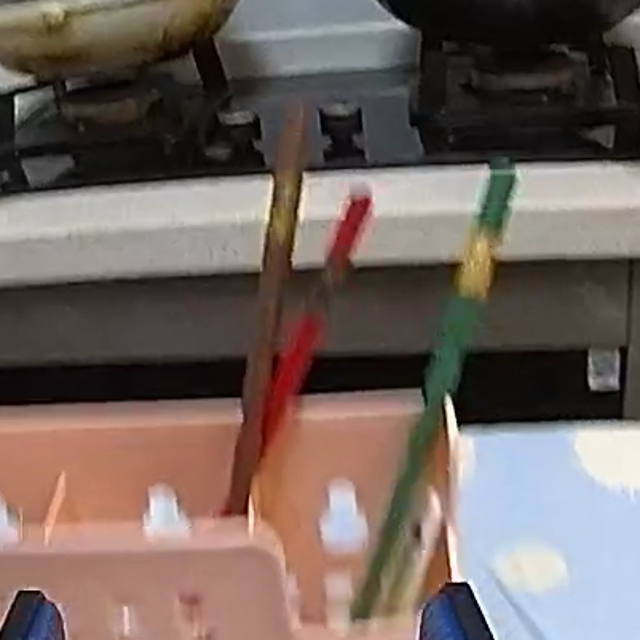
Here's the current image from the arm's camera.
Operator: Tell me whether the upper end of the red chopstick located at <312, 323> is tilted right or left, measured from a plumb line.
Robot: right
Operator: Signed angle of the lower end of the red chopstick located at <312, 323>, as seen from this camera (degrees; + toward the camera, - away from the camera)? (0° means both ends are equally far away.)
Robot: -6
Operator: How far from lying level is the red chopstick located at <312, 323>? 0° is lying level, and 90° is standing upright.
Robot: 58 degrees
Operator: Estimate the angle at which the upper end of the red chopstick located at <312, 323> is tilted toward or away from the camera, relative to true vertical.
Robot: 18 degrees away from the camera
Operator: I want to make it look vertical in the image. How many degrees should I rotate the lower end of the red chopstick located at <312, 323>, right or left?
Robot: turn it 22 degrees right
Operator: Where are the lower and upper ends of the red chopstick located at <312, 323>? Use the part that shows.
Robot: <257, 455> and <366, 189>
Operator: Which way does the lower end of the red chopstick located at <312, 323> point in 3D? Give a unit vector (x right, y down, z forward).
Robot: [-0.38, 0.92, 0.10]
